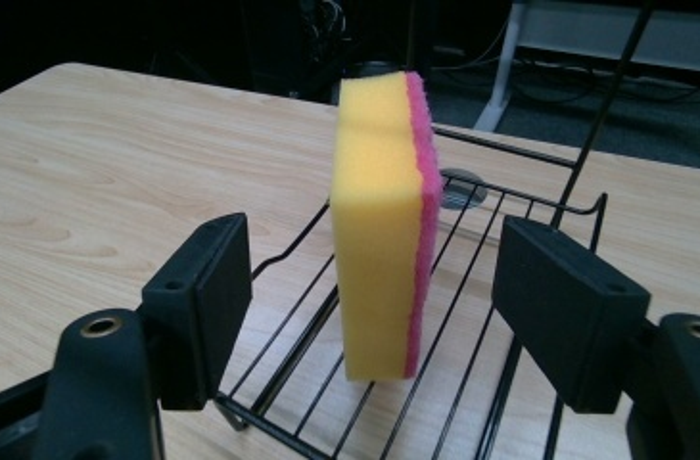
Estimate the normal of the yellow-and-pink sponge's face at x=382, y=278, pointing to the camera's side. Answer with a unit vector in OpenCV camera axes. [-0.06, 0.71, -0.71]
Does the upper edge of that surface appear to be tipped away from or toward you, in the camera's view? toward me
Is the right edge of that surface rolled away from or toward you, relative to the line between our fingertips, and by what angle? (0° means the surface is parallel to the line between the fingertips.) 4 deg toward me
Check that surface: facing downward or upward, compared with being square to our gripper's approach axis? downward
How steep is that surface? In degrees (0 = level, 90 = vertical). 89 deg
